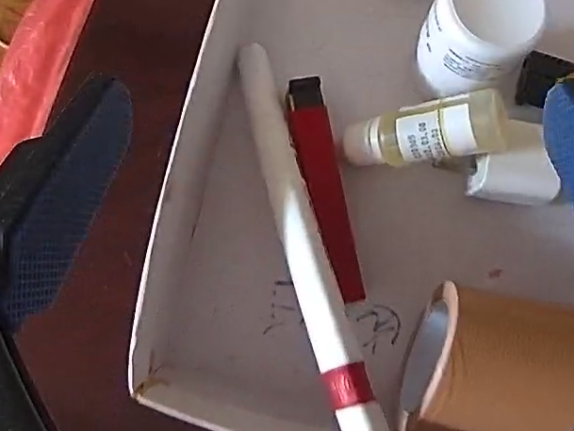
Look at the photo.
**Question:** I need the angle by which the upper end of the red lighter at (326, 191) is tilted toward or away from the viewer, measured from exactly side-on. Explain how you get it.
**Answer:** Ends: upper (296, 78); lower (357, 302)
Axis, lower to upper (right, down, forward): (-0.23, -0.97, 0.03)
Result: Away by 3 degrees

